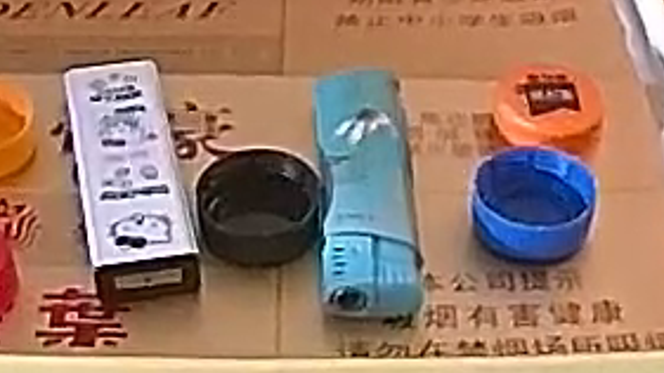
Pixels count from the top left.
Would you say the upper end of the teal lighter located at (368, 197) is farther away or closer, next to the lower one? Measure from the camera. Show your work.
Ends: upper (357, 69); lower (378, 325)
Axis, lower to upper (right, down, forward): x=-0.04, y=-0.66, z=0.75
Result: farther away

